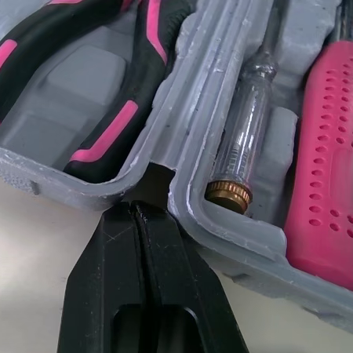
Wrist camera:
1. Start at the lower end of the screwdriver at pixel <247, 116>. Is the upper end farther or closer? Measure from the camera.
farther
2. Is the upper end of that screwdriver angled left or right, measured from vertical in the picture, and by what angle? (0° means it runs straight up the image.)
right by 15°
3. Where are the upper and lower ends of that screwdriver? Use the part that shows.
<277, 6> and <223, 209>
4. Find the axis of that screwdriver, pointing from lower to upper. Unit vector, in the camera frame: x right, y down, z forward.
x=0.28, y=-0.78, z=0.56
